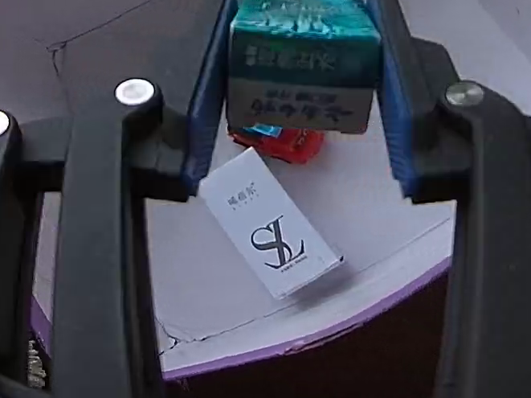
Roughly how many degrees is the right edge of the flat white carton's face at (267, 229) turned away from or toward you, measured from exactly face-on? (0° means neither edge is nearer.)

12° toward

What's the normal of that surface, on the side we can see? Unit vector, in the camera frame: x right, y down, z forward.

(-0.21, -0.03, -0.98)

